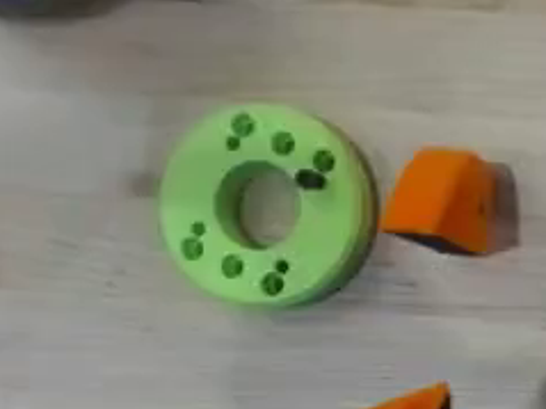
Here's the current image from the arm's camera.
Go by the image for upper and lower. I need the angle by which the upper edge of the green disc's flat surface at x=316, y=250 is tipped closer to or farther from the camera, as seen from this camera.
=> 6 deg farther from the camera
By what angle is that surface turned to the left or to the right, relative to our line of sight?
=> 23 deg to the left
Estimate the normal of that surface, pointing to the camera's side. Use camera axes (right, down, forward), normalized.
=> (-0.43, -0.14, -0.89)
